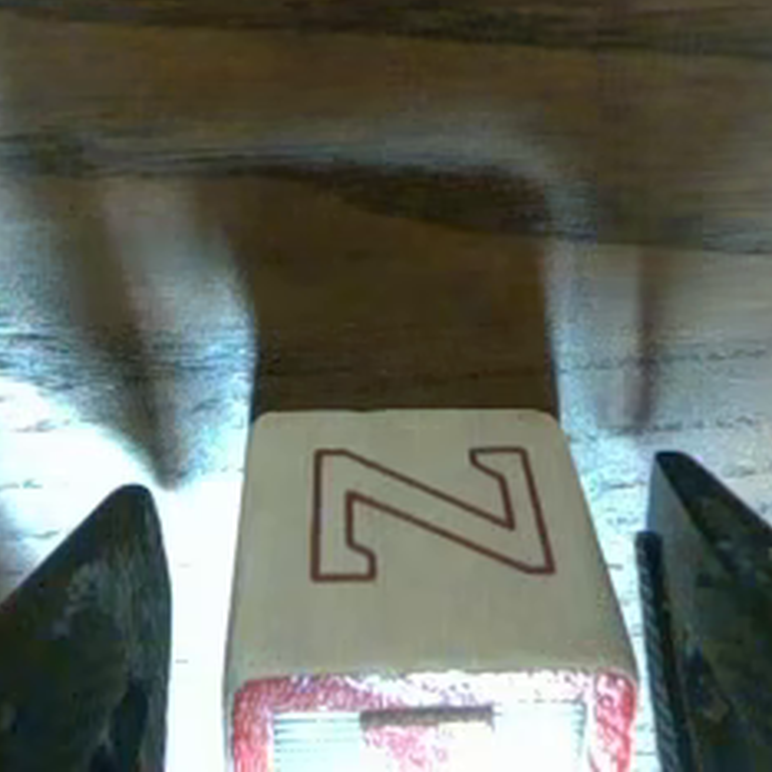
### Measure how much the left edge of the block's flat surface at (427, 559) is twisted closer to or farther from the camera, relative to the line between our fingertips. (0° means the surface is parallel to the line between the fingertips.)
0 degrees

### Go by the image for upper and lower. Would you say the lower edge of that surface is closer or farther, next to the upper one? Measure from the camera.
Closer

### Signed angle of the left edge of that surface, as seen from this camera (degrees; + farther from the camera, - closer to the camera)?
-2

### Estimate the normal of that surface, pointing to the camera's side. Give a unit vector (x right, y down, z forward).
[0.01, -0.80, -0.60]

